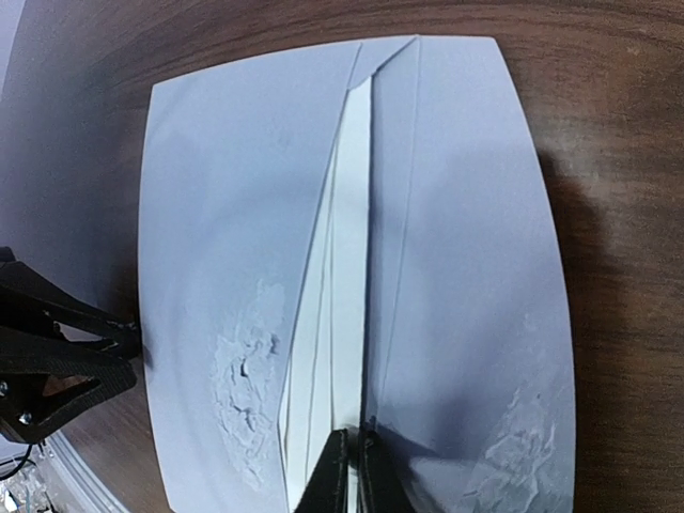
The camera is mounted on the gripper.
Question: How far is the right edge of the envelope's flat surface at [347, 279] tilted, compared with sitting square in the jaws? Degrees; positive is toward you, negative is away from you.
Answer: 27

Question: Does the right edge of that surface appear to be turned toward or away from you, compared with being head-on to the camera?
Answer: Toward

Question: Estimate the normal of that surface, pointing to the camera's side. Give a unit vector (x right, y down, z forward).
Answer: x=-0.48, y=0.06, z=-0.88

